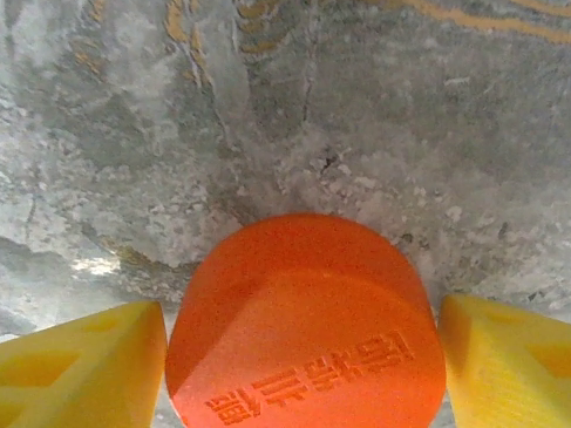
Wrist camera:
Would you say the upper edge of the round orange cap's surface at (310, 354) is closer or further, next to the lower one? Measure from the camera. closer
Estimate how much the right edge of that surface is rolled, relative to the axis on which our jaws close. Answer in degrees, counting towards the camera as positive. -1
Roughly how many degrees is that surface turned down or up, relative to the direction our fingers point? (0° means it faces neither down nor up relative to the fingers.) up by 2°
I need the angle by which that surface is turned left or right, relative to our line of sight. right by 4°
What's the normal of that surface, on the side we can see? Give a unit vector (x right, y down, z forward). (0.00, 0.53, -0.85)
